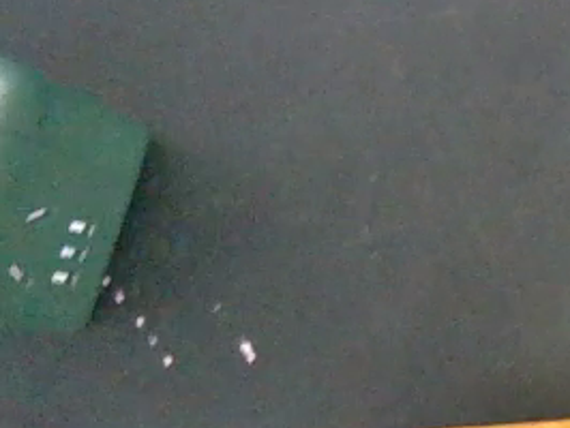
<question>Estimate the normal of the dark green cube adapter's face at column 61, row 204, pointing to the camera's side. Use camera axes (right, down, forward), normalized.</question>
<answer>[0.87, 0.26, -0.41]</answer>
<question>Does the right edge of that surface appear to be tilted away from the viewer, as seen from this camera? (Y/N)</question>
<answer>Y</answer>
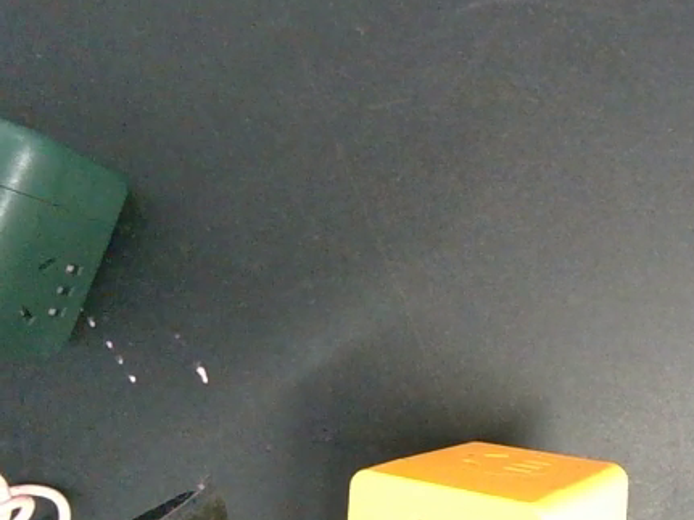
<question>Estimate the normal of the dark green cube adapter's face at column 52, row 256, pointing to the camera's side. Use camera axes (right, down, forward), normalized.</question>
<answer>[0.93, 0.35, -0.10]</answer>
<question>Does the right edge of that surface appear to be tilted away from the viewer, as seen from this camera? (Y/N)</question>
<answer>Y</answer>
